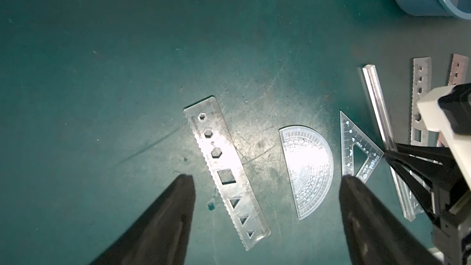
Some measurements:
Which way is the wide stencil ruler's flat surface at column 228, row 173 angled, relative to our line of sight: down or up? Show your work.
Normal (right, down, forward): [0.13, 0.36, -0.92]
Result: Down.
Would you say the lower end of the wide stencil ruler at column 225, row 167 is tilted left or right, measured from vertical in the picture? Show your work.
Ends: lower column 258, row 243; upper column 198, row 102
Result: Right.
